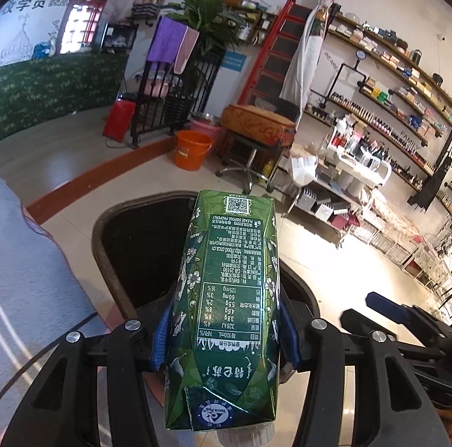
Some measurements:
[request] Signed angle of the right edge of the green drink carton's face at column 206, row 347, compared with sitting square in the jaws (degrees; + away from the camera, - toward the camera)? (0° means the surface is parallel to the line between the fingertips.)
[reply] 3
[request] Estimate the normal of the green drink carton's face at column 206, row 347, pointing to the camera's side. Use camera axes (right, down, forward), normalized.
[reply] [0.06, -0.56, -0.83]
